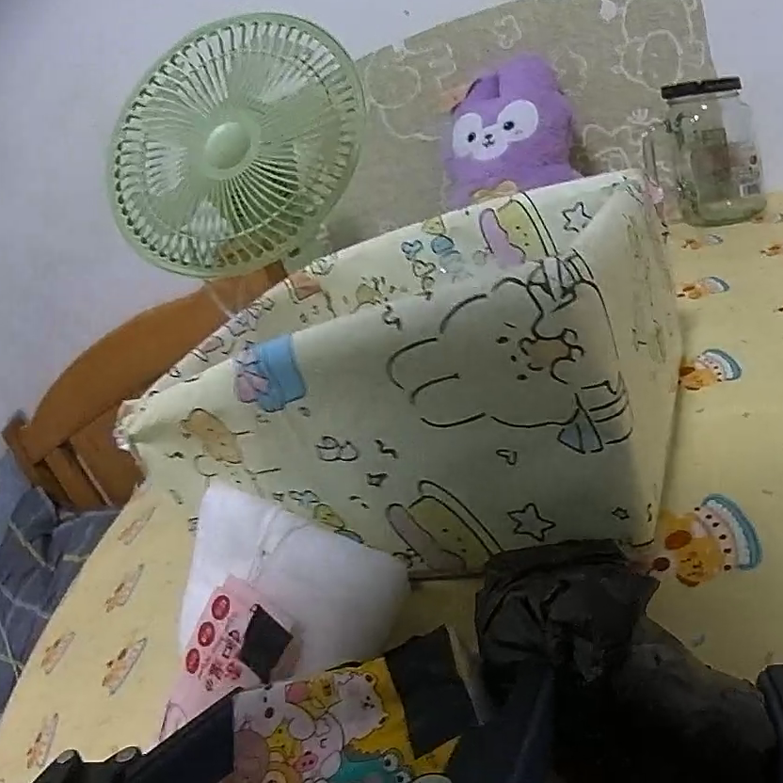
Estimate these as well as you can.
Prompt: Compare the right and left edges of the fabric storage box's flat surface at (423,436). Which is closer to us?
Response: right

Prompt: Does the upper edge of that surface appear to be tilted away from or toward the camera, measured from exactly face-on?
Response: toward

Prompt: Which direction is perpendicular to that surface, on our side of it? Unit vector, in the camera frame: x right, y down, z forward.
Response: x=-0.39, y=0.52, z=-0.76

